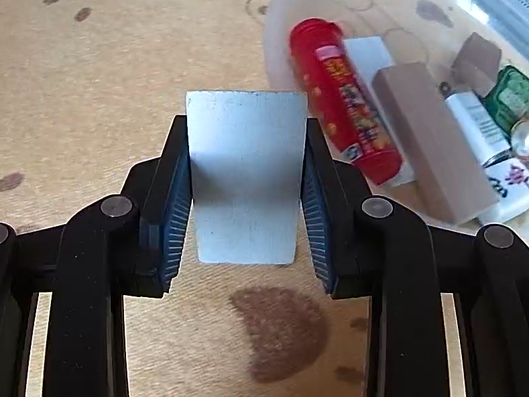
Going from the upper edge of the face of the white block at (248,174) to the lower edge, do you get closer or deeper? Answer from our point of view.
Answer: deeper
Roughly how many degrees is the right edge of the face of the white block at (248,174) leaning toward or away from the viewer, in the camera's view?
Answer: 0 degrees
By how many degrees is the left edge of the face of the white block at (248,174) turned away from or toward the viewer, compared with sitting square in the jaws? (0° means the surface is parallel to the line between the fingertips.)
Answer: away by 1 degree
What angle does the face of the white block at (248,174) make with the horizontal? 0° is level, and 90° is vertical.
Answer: 59 degrees
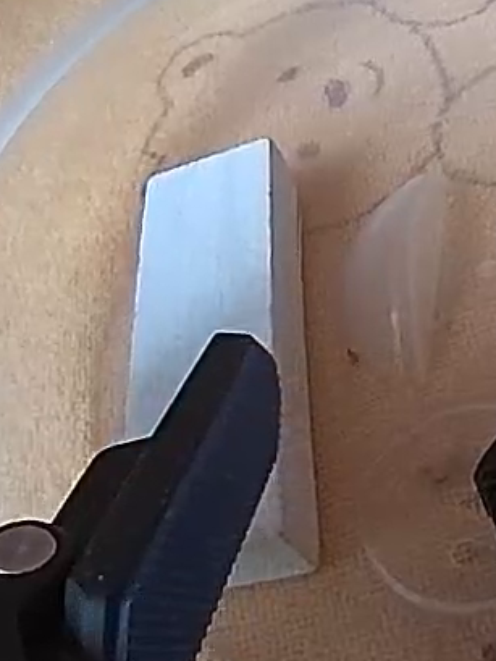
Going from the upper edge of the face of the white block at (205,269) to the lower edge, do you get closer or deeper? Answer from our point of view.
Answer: closer
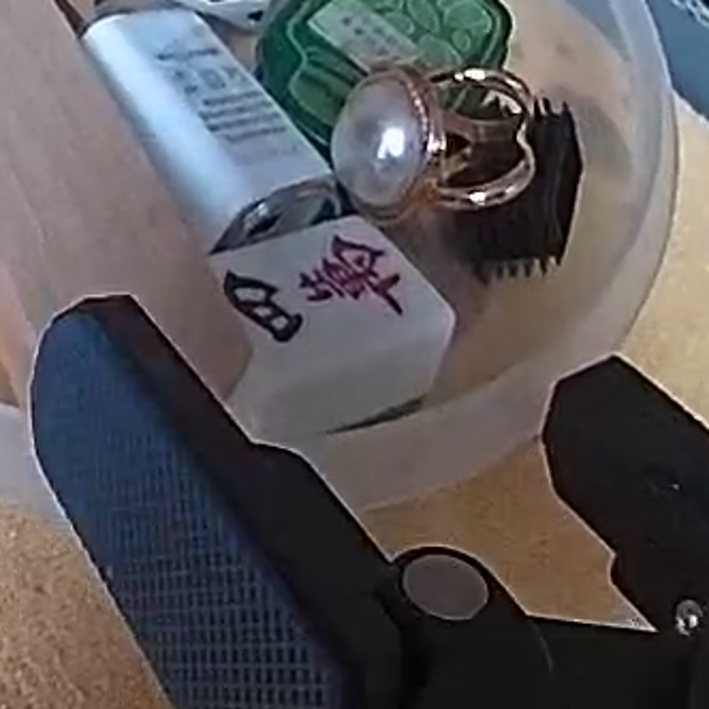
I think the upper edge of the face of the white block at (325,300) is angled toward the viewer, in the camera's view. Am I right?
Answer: no
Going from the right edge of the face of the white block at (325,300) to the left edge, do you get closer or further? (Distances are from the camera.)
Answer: closer
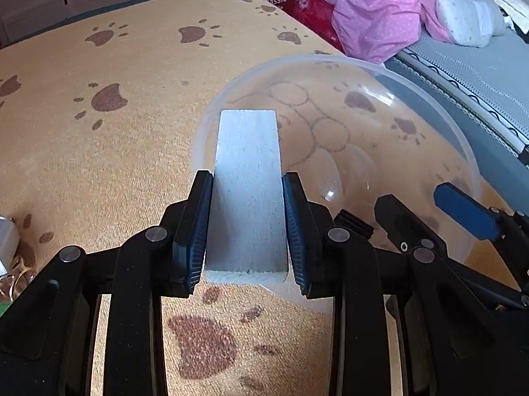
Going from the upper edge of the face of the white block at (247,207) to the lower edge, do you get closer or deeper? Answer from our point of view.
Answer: closer
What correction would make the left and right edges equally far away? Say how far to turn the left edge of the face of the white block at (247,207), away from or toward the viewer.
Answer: turn it away from the viewer by 1 degree
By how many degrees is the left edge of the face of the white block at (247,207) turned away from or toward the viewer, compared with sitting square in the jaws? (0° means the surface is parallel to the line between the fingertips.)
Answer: 0 degrees
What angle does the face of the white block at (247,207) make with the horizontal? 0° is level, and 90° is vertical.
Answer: 2 degrees
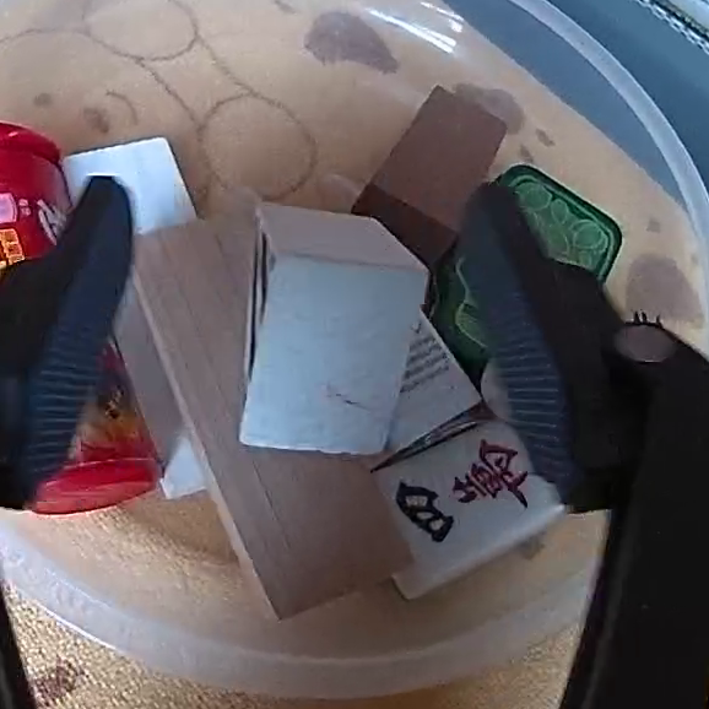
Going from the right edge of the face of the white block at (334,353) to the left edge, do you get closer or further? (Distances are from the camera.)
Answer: closer
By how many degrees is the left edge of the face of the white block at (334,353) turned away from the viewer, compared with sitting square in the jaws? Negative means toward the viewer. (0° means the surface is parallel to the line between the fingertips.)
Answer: -8
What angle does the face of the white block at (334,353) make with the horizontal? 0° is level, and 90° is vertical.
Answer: 48 degrees
